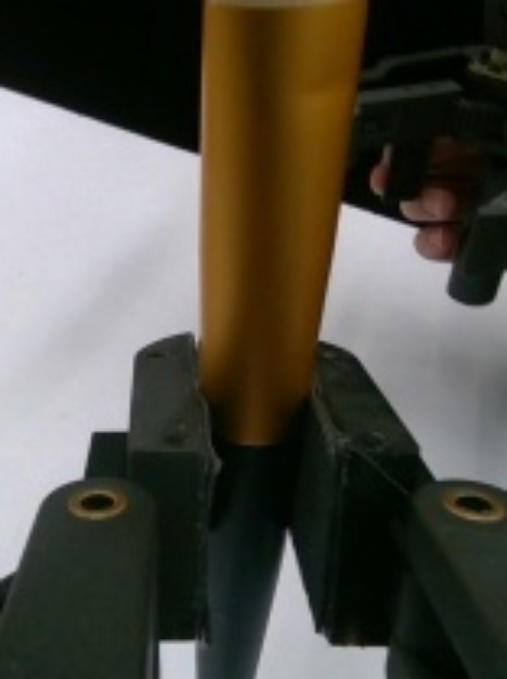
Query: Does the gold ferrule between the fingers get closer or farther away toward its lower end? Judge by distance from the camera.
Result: Farther away.
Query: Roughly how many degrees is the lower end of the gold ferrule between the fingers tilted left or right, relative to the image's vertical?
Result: Left by 3°.
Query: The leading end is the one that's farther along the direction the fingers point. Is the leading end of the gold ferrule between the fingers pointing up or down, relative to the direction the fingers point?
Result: Down.
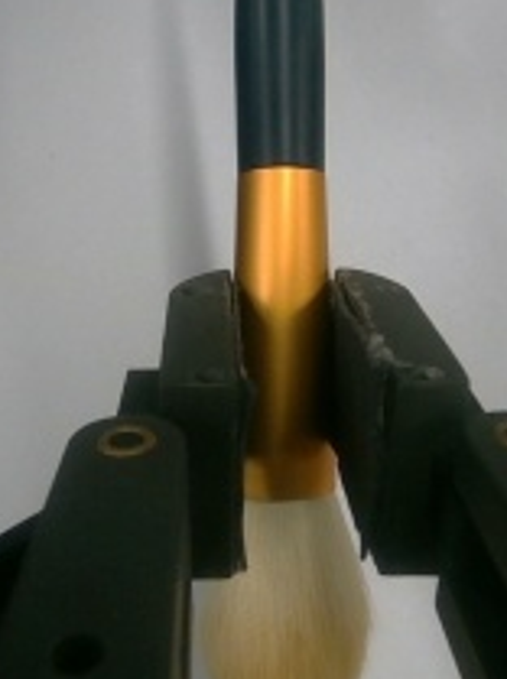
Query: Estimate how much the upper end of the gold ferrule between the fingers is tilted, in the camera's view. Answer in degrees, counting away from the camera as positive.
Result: -6
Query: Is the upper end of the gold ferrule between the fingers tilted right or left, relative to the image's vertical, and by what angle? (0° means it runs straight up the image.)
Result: Left by 1°.
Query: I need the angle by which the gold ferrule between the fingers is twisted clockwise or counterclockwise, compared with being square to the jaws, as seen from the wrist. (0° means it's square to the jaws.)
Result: Counterclockwise by 2°.
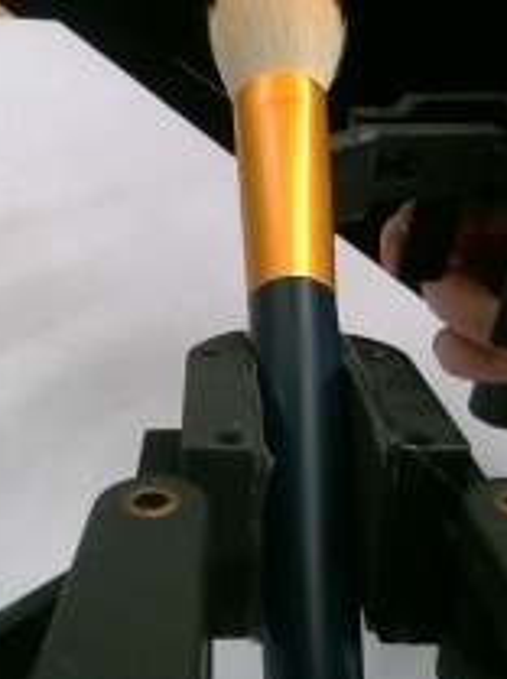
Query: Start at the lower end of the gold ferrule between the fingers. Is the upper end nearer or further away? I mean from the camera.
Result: Further away.
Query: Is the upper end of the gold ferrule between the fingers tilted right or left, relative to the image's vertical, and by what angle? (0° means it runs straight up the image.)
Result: Left by 4°.
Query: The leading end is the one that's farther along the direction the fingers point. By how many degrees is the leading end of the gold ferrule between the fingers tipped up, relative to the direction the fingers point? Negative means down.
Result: 61
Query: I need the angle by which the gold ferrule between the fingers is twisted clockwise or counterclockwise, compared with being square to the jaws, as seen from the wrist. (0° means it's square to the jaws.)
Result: Counterclockwise by 3°.
